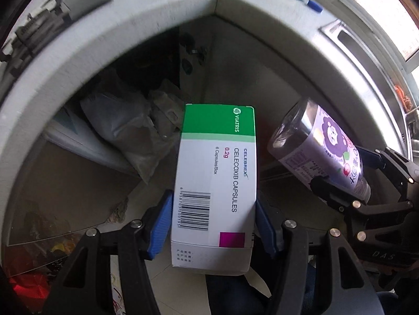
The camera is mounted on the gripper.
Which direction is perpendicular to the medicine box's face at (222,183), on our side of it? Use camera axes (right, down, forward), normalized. [-0.03, -0.28, -0.96]
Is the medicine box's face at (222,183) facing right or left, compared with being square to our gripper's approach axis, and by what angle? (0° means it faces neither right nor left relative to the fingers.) 2° left.
